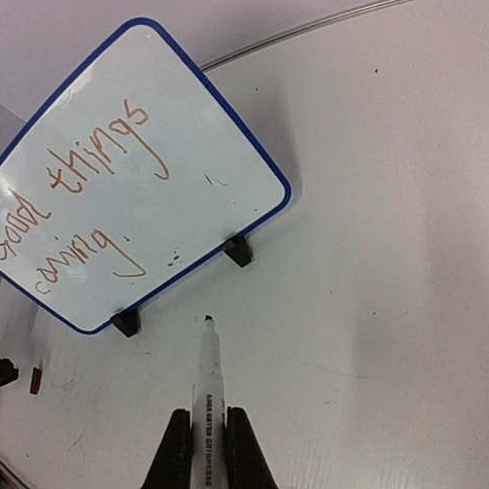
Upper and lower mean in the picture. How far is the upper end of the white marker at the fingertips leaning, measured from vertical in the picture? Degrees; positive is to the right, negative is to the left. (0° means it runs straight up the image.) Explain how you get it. Ends: upper (210,316); lower (207,488)
Result: 1
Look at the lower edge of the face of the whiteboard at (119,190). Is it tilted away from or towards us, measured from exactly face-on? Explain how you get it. Normal (right, down, forward): [0.13, 0.58, -0.81]
Result: away from us
